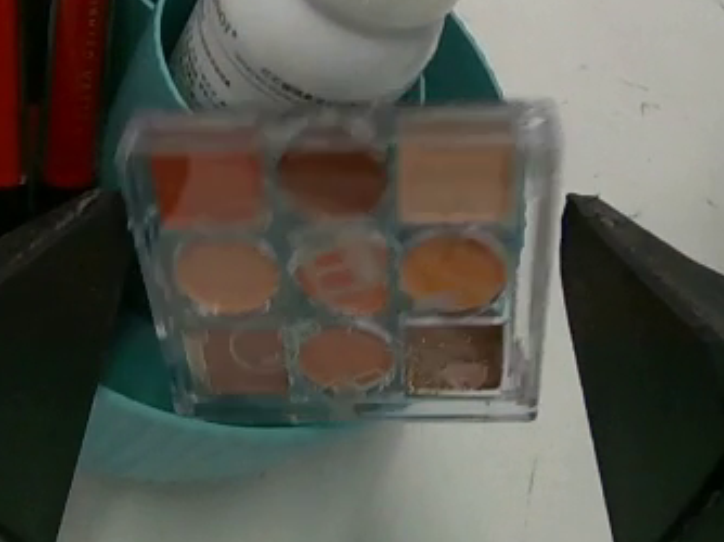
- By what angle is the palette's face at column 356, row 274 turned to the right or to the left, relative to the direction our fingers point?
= 2° left
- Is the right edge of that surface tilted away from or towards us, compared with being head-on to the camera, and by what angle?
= 4° towards
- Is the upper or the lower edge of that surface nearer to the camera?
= Upper
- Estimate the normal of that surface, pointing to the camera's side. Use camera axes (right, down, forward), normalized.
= [-0.05, 0.62, -0.78]
